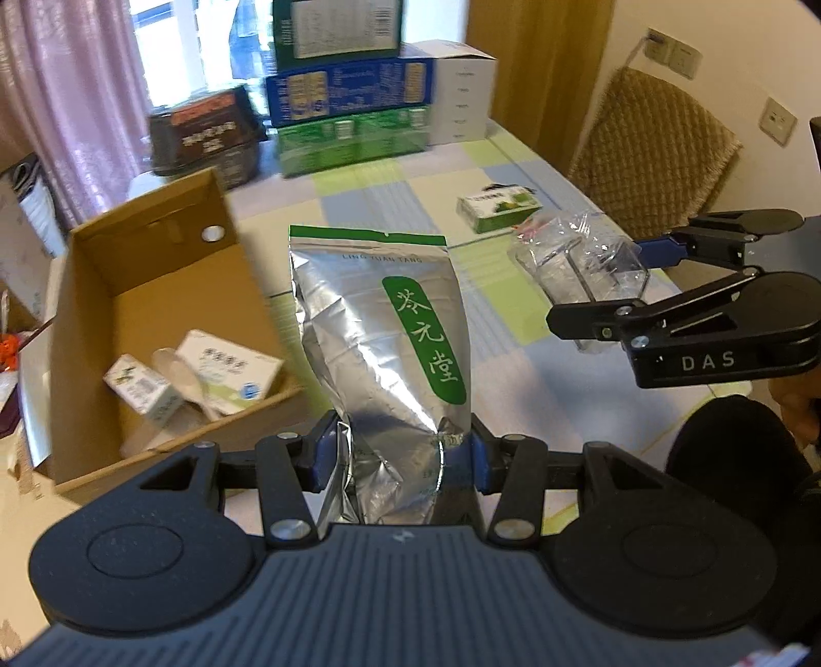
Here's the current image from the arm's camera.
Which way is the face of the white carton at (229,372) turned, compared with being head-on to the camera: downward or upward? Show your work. Normal (right, down, forward): x=0.02, y=-0.57, z=-0.82
Result: Up.
